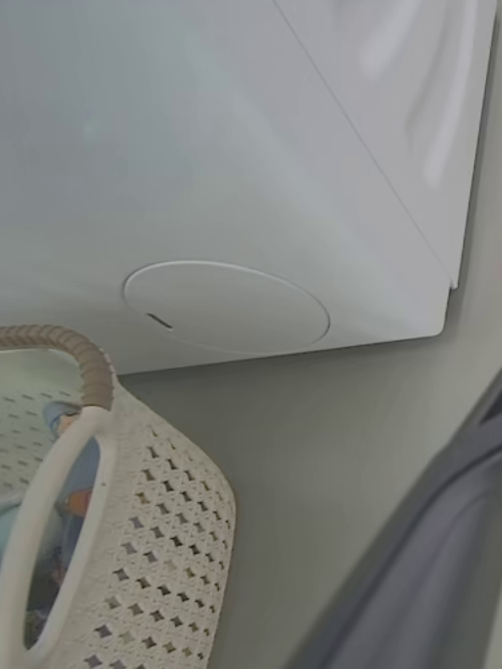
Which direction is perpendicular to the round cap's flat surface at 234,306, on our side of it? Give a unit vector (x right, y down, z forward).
x=-0.21, y=0.87, z=-0.45
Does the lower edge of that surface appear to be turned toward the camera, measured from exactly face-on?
No.
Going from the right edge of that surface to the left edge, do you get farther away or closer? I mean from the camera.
Farther away.
